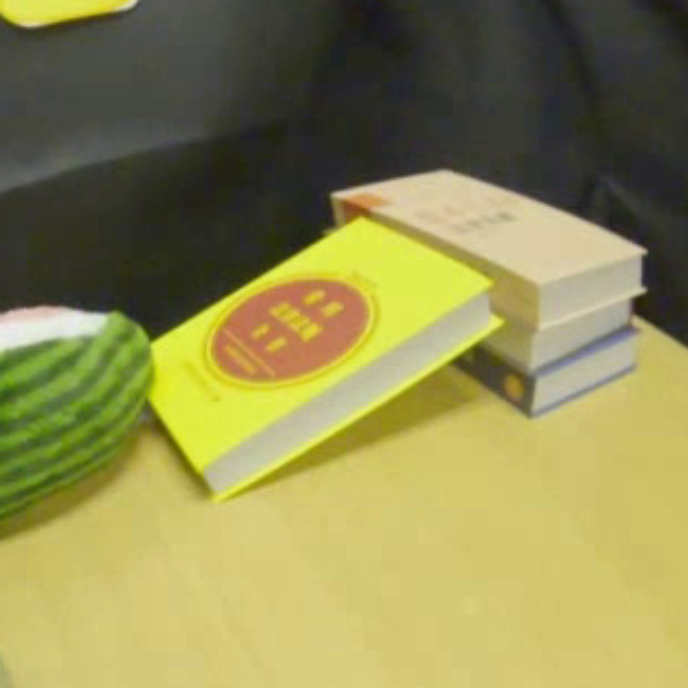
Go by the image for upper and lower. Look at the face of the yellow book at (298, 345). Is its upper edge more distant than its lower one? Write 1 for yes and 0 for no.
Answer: 1
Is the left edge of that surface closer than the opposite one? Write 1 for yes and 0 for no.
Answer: 0
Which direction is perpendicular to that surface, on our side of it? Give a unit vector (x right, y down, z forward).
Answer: [-0.26, -0.77, -0.59]
